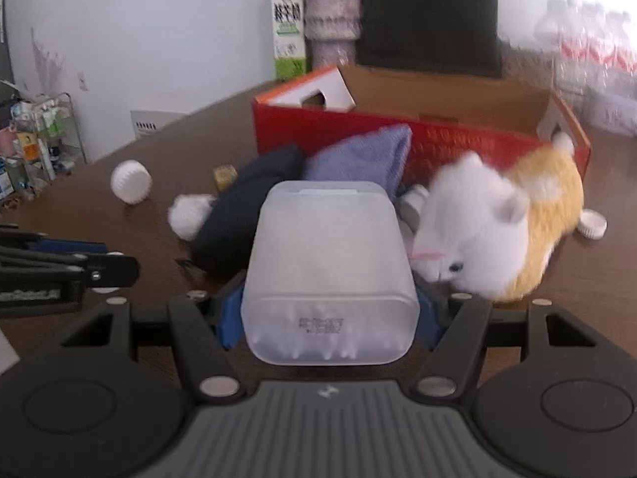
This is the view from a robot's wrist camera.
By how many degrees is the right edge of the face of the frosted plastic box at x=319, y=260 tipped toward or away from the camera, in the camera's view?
3 deg toward the camera
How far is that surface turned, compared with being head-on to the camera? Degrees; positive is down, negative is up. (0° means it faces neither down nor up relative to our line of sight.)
-48
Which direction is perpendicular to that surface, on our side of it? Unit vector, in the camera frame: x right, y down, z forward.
x=-0.03, y=-0.78, z=-0.63
